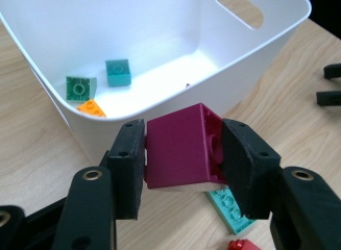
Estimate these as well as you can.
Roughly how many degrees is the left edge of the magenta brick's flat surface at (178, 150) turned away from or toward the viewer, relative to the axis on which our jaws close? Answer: 32° away.
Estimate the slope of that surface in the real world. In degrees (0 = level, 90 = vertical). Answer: 40°.
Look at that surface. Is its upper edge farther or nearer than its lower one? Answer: Farther.
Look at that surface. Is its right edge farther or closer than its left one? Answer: Closer.
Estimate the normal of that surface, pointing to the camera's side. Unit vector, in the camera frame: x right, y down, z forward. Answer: [-0.50, -0.27, -0.83]
